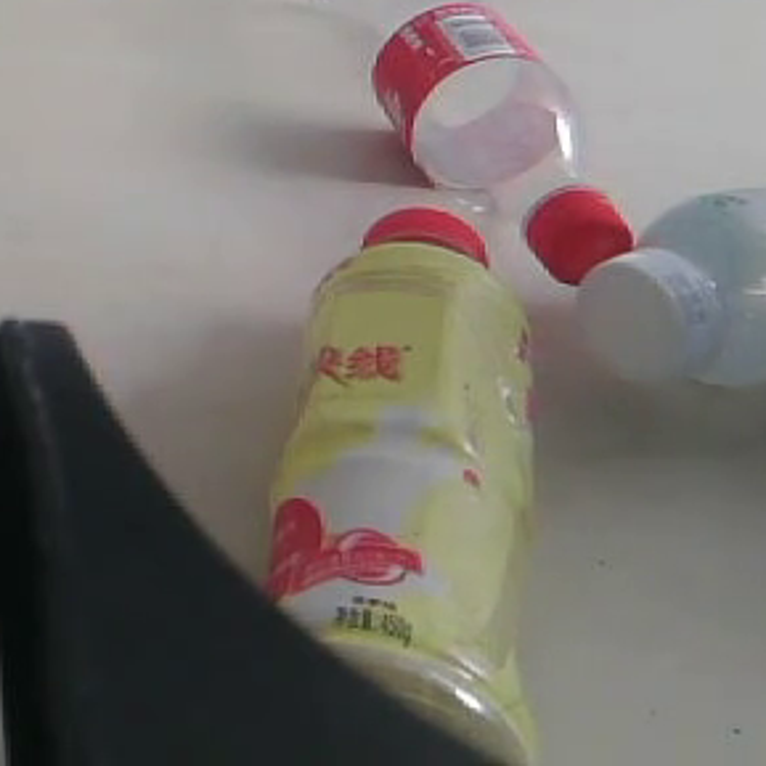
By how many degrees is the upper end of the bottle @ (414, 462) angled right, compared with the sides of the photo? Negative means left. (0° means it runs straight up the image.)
3
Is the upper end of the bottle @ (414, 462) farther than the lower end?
yes
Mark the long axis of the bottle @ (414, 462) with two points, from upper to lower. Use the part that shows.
(428, 209) and (399, 742)
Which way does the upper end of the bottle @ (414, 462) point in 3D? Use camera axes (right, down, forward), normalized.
x=0.08, y=-0.63, z=0.77
